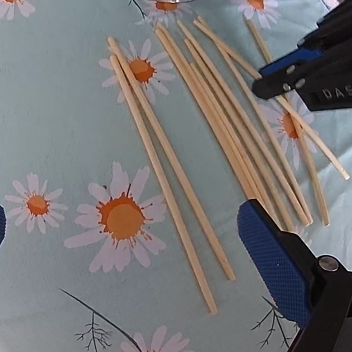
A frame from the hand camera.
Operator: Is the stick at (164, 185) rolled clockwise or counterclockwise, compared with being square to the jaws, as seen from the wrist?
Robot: counterclockwise
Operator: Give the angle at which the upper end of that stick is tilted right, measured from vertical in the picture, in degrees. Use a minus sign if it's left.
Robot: -21
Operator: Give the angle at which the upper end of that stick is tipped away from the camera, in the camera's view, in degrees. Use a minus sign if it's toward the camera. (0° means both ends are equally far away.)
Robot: 2
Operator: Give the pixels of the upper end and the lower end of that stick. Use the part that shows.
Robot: (112, 54) and (214, 314)
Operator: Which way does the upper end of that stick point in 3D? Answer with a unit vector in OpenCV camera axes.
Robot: (-0.38, -0.93, 0.04)
